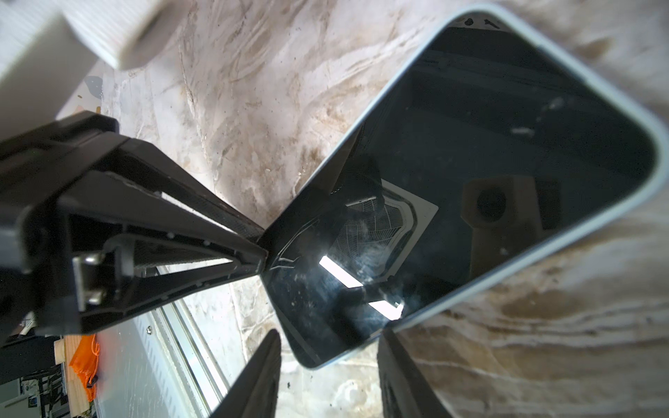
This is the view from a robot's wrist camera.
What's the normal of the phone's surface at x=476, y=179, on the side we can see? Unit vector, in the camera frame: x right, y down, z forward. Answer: [-0.56, 0.01, -0.83]
